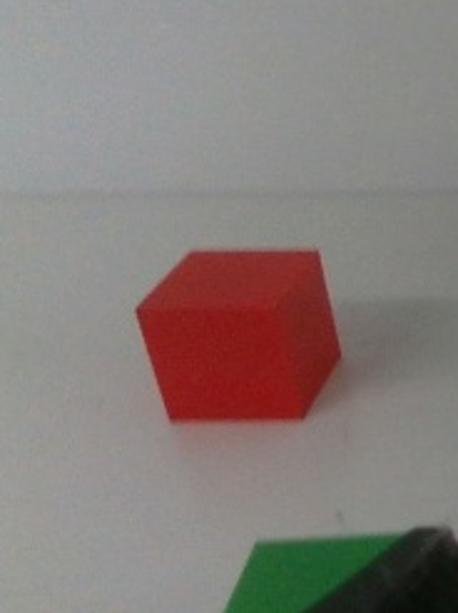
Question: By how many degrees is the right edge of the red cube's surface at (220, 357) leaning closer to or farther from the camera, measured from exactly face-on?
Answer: Closer to the camera by 19 degrees

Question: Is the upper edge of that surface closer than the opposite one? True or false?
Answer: True

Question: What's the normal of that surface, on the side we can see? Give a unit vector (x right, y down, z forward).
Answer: x=-0.29, y=0.44, z=-0.85

